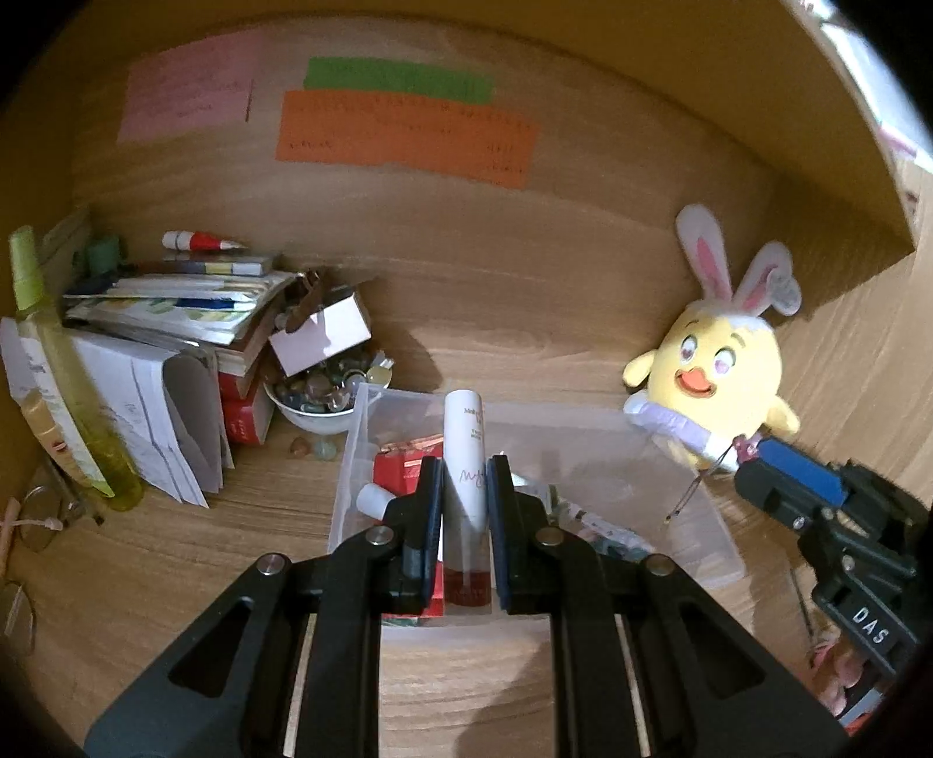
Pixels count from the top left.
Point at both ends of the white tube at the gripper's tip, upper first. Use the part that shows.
x=462, y=389 and x=468, y=607
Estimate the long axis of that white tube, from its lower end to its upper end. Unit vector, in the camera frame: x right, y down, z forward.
x=-0.03, y=-0.80, z=0.60
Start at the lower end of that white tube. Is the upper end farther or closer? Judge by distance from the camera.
Farther.
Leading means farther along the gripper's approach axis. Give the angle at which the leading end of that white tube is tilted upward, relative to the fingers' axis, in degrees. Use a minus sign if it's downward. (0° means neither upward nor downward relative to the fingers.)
37
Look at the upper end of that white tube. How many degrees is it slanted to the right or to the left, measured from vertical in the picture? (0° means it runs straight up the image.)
1° left.
